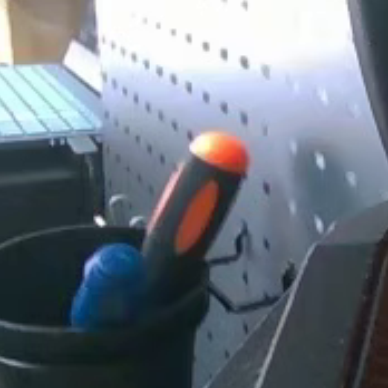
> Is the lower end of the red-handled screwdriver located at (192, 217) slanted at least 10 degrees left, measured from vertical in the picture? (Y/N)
Y
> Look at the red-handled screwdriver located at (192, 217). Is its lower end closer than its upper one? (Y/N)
N
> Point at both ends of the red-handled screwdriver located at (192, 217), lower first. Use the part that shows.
(158, 303) and (226, 134)
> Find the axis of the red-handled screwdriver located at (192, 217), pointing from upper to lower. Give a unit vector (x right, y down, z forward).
x=-0.33, y=0.90, z=0.29
